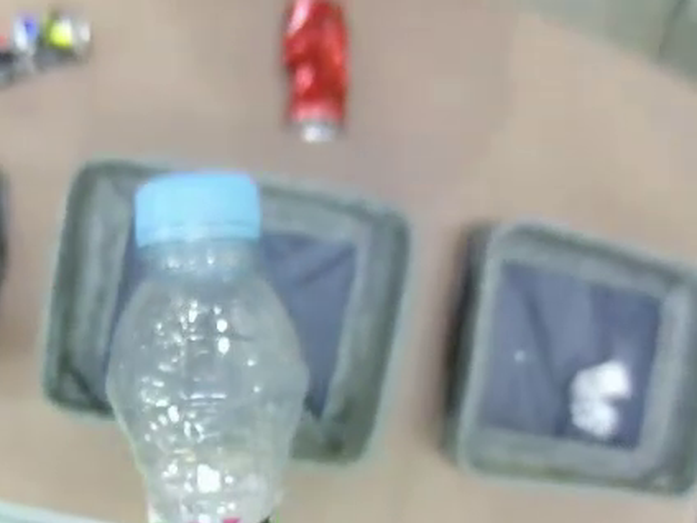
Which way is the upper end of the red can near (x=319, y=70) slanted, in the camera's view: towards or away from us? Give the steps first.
Ends: upper (x=317, y=0); lower (x=320, y=141)
Axis, lower to upper (right, down, forward): (0.04, -1.00, 0.08)
Result: away

